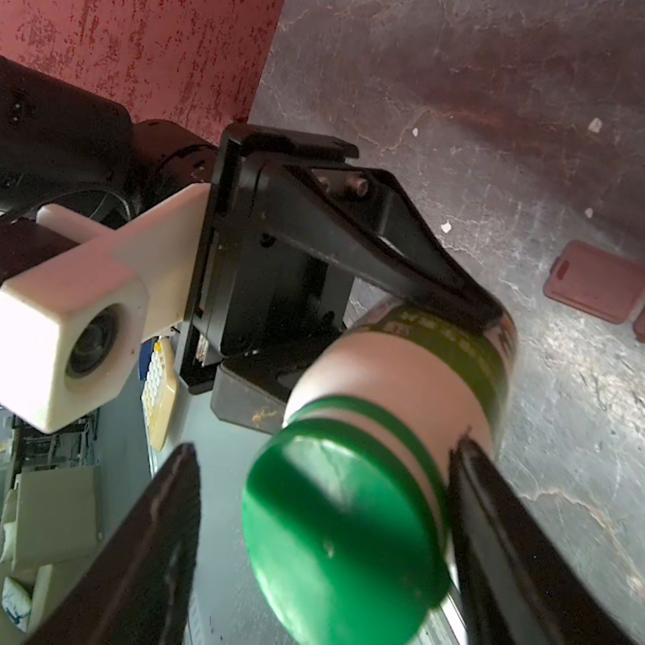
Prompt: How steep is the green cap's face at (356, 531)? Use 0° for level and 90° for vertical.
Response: 41°

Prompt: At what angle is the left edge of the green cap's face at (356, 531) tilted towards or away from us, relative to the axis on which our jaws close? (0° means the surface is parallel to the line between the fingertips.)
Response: 18° away

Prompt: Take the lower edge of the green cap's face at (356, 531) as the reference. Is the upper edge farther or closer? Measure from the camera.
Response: Closer

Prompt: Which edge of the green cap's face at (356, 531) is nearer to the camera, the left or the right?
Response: Right

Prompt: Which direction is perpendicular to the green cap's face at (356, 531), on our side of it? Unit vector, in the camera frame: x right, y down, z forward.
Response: x=-0.30, y=0.15, z=-0.94

